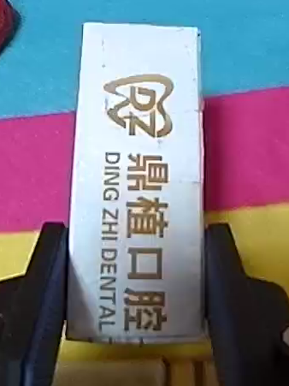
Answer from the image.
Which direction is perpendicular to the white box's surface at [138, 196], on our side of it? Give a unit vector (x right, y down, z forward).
[0.06, -0.20, -0.98]
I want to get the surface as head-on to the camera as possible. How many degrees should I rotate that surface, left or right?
turn it 3° left
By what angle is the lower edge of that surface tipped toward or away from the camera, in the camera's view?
11° toward
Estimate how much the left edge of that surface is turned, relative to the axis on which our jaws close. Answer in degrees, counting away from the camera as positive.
-2
